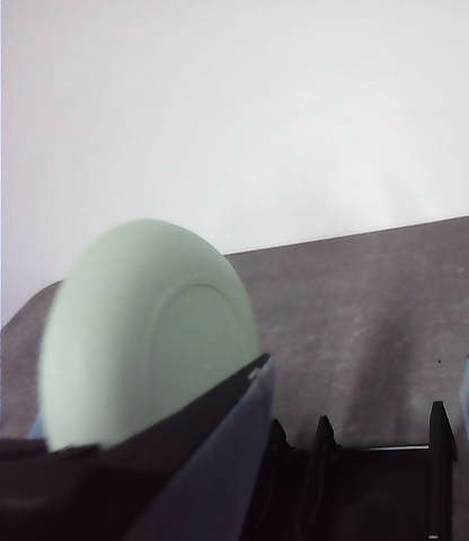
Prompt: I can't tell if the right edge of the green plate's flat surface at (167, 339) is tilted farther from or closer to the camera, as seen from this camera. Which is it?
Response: farther

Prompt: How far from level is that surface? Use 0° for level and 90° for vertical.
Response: 85 degrees

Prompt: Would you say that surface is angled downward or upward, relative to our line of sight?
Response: up

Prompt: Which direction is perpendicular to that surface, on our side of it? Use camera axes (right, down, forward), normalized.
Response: (0.82, -0.19, -0.54)

